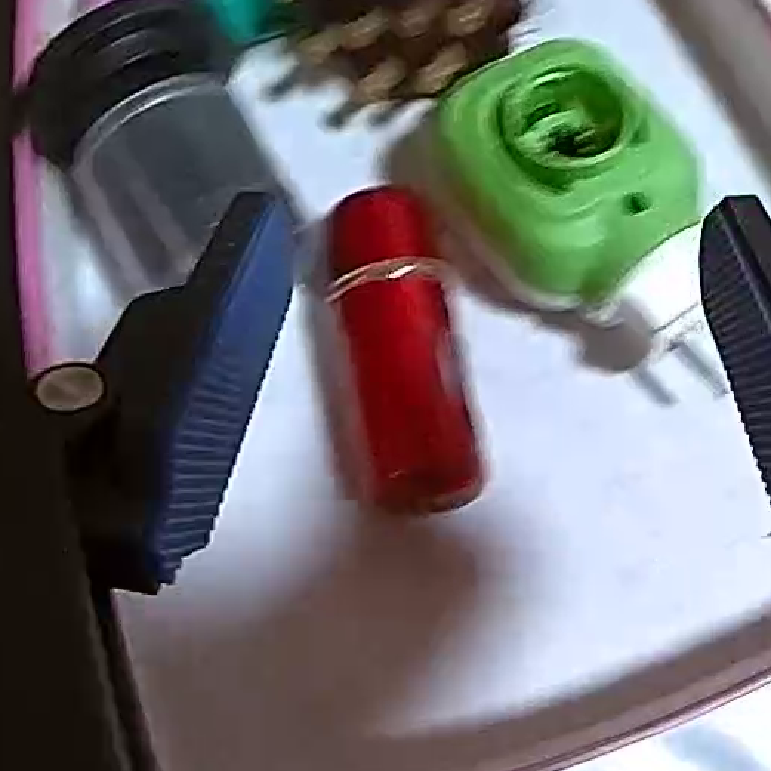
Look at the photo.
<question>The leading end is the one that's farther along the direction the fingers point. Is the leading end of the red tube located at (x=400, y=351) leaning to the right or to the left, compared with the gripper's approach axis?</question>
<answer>to the left</answer>
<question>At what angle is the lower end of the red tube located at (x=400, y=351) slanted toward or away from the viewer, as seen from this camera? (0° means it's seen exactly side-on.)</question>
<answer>17 degrees toward the viewer</answer>
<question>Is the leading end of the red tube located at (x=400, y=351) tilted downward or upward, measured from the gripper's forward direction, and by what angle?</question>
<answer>35 degrees upward</answer>
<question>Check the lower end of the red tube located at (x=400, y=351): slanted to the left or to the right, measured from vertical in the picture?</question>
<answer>to the right</answer>
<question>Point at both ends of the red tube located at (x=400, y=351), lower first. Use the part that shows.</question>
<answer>(x=438, y=511) and (x=366, y=189)</answer>
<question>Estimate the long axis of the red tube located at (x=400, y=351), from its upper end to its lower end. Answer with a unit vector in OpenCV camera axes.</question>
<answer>x=0.19, y=0.95, z=-0.26</answer>
